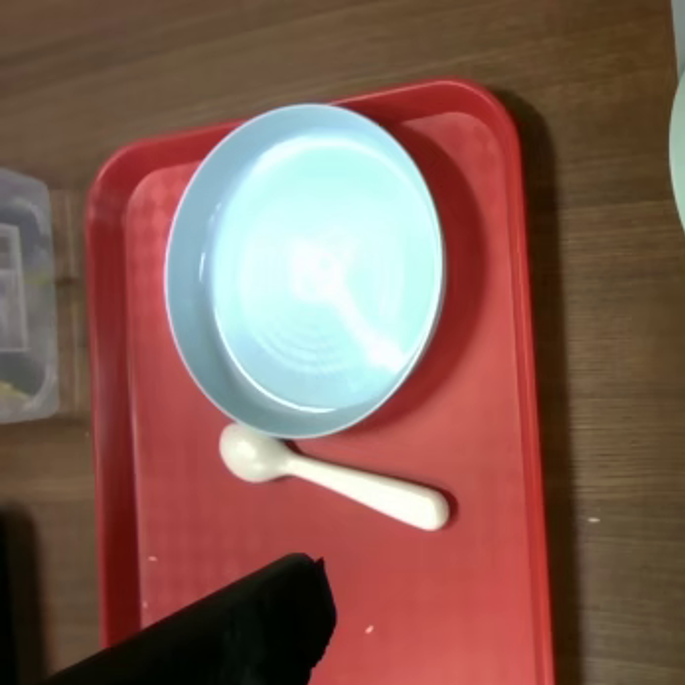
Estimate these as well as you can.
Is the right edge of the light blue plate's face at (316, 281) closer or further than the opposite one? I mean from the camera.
closer

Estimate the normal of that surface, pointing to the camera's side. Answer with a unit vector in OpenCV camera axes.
x=-0.63, y=-0.01, z=-0.78

